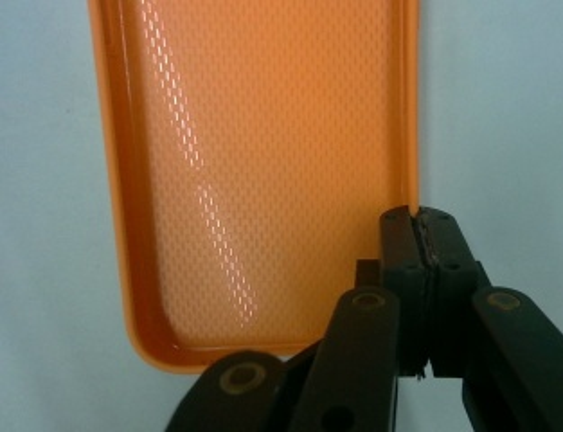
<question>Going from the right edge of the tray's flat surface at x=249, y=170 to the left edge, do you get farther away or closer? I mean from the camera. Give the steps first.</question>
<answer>Normal (right, down, forward): (-0.14, 0.14, -0.98)
Result: farther away</answer>
